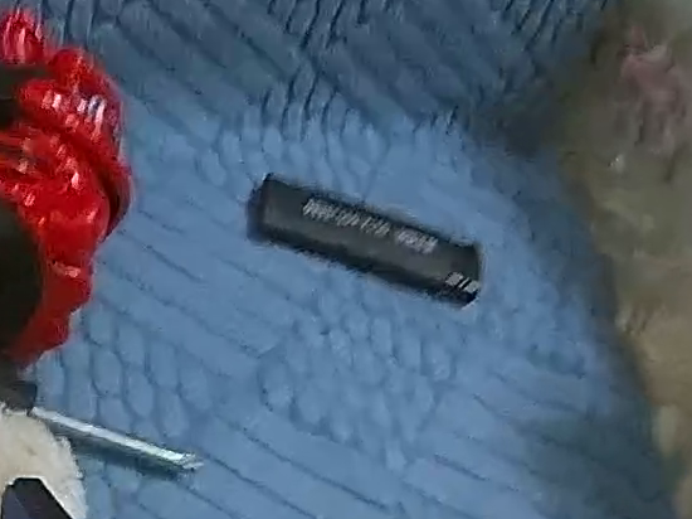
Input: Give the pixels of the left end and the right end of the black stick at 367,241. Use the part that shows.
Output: 249,201 and 483,283
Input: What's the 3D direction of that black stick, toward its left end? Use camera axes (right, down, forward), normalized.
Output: (-0.93, -0.30, -0.19)
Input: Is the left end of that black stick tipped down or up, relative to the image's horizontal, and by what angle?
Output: 19° up.
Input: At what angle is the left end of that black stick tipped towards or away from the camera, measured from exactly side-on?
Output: 12° towards.
